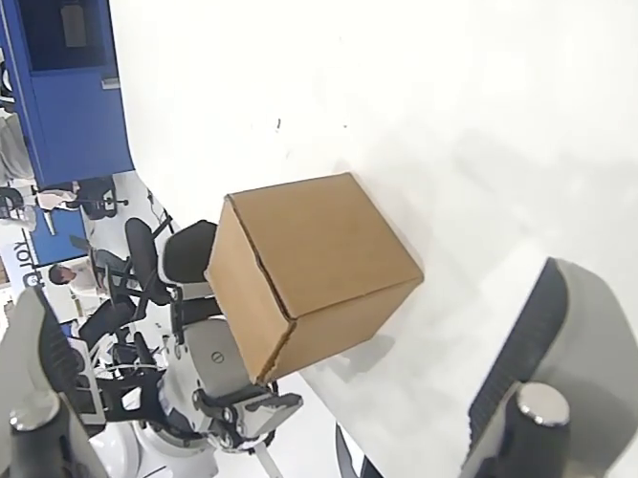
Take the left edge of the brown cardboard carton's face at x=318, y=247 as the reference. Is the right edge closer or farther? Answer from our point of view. Farther
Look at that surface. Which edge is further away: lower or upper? The upper edge
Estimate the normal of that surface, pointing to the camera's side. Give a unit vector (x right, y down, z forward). x=0.34, y=-0.57, z=-0.75
